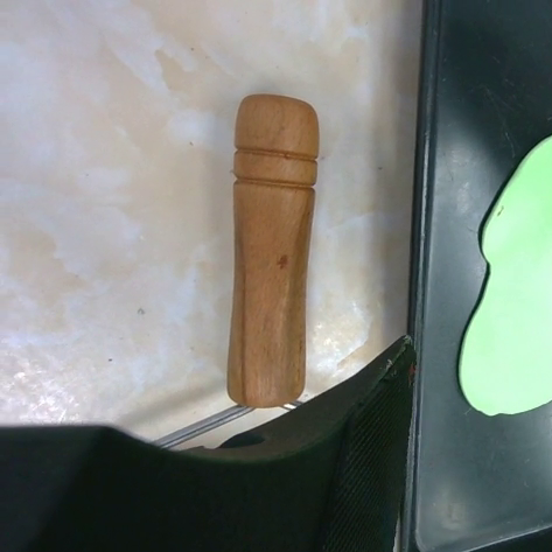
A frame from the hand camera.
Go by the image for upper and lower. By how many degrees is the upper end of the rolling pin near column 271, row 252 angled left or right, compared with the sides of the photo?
right by 3°
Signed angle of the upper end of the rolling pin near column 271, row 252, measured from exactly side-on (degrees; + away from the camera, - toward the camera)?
-8
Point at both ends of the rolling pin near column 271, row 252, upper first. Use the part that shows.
column 280, row 96 and column 262, row 407
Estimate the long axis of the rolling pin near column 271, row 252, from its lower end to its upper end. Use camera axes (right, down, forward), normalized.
[0.05, -0.98, -0.17]
